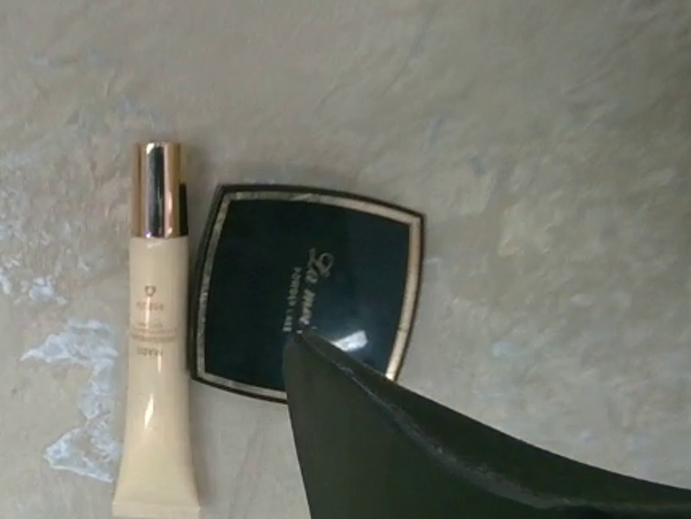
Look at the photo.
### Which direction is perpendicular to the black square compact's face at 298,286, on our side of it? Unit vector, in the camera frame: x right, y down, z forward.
(0.21, 0.10, -0.97)

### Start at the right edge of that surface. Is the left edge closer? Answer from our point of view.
yes

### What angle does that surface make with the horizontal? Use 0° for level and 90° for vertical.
2°

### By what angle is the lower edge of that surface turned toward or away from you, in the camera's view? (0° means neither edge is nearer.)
8° away from me

